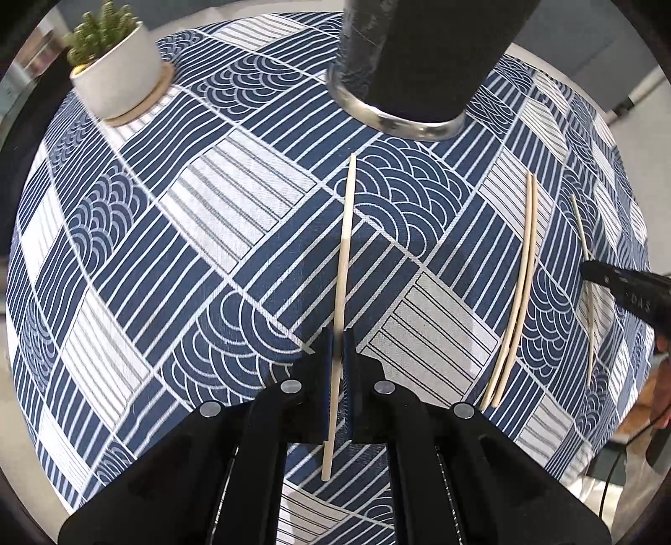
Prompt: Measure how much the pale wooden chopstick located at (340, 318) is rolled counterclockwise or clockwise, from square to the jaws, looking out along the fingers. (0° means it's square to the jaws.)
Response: 5° clockwise.

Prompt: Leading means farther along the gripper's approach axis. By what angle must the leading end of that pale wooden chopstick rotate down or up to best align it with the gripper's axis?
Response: Turn it 64° down.

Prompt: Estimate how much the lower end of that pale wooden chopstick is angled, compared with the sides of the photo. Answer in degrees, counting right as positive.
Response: -4

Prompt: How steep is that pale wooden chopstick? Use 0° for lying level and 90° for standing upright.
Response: 0°.

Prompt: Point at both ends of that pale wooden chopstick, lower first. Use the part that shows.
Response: (326, 481) and (351, 153)

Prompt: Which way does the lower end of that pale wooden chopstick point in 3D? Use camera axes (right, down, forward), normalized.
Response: x=-0.07, y=0.98, z=-0.19

